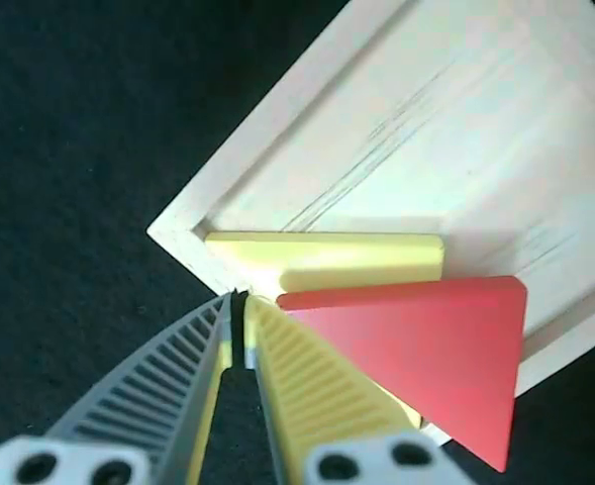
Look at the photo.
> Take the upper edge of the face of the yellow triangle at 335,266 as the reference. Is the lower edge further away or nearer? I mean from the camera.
further away
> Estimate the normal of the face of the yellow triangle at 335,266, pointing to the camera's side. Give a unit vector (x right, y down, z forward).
x=-0.07, y=0.37, z=-0.93
